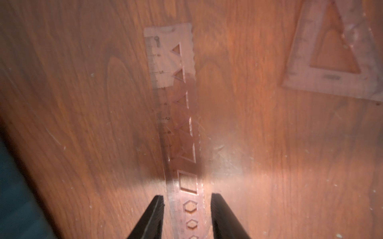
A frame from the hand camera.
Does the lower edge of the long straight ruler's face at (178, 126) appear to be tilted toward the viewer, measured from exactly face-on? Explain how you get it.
Normal (right, down, forward): [0.03, 0.22, -0.97]
Result: No.
